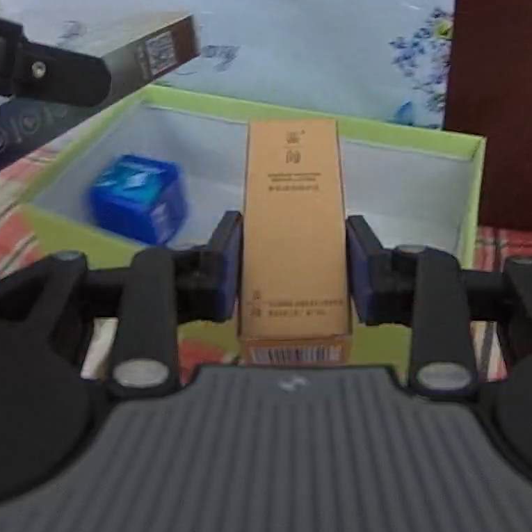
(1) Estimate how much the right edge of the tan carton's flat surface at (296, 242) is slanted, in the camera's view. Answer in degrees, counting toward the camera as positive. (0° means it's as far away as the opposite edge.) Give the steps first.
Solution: Normal (right, down, forward): [-0.12, -0.50, -0.86]
Result: 5
